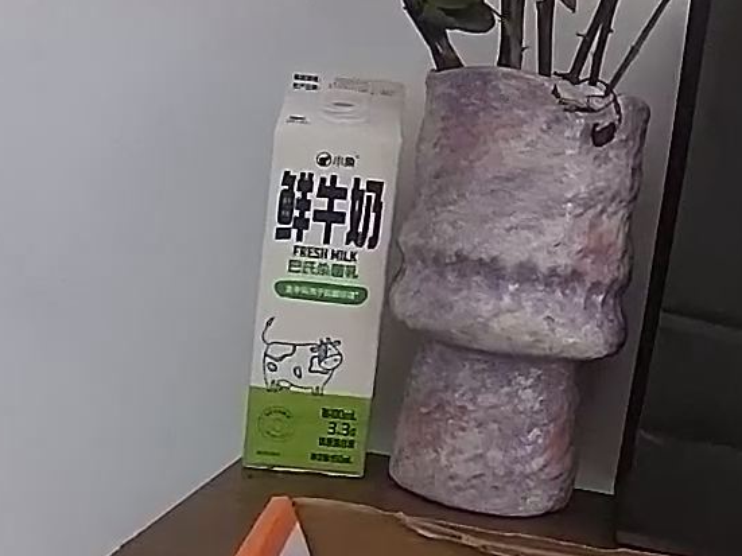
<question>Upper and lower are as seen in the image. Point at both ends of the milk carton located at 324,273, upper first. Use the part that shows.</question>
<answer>350,77 and 301,471</answer>
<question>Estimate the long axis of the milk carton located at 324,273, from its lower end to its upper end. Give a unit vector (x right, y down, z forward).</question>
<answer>[0.13, -0.99, -0.07]</answer>
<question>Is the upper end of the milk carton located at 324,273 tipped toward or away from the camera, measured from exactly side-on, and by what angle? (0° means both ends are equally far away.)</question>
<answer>4° toward.</answer>
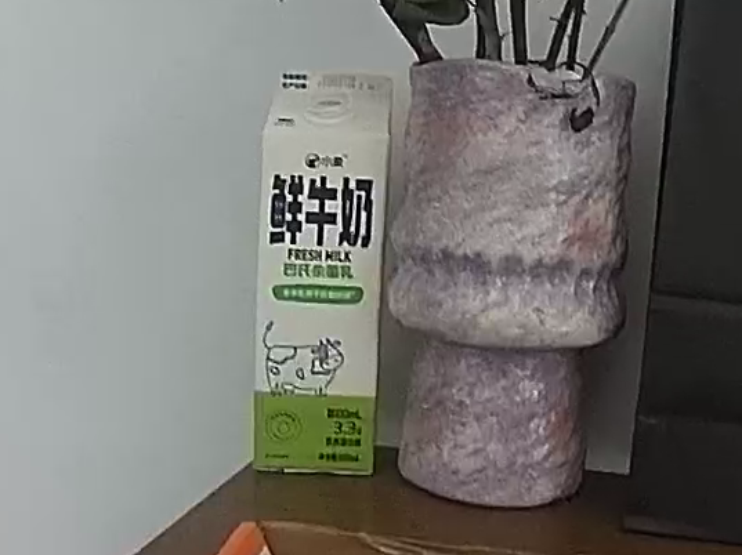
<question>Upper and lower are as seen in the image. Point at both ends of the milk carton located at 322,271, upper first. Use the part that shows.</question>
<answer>334,72 and 314,471</answer>
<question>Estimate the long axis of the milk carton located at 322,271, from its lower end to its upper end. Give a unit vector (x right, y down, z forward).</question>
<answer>[0.05, -0.99, -0.11]</answer>
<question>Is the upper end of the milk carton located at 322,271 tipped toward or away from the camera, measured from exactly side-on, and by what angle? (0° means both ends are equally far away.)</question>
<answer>7° toward.</answer>
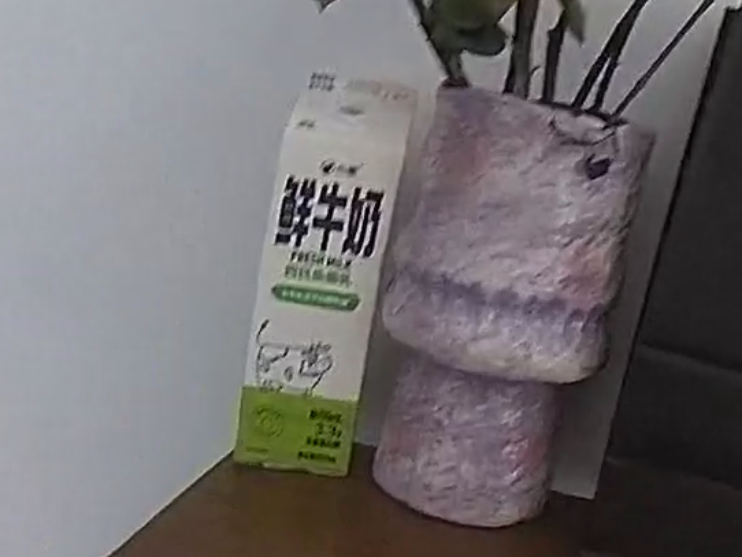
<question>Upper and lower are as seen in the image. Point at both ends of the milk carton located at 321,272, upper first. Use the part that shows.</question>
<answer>361,78 and 291,469</answer>
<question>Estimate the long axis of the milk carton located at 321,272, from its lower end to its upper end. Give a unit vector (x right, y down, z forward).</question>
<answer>[0.17, -0.97, -0.17]</answer>
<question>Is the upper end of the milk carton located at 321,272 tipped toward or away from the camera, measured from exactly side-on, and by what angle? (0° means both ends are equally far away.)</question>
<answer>10° toward.</answer>
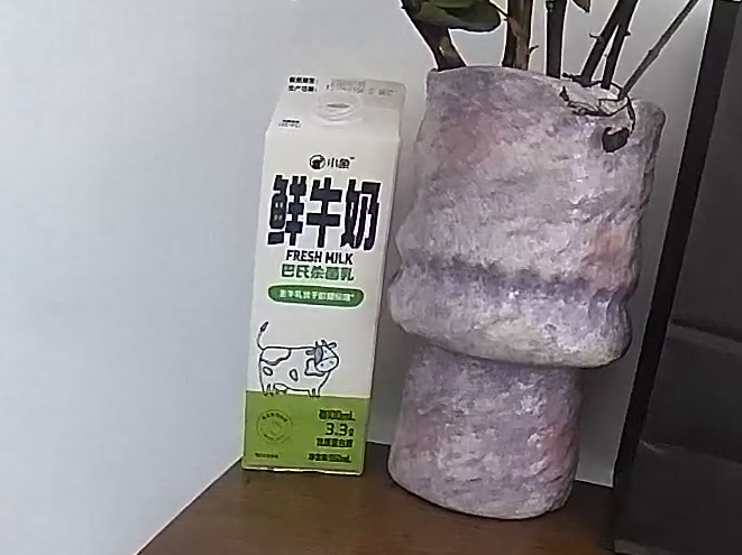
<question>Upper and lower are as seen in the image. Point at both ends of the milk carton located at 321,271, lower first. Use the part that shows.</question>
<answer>301,471 and 349,75</answer>
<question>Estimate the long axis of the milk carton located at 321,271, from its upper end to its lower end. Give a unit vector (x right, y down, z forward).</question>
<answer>[-0.12, 0.99, 0.12]</answer>
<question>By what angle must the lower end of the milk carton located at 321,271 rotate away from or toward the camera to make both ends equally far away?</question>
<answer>Turn it 7° toward the camera.</answer>
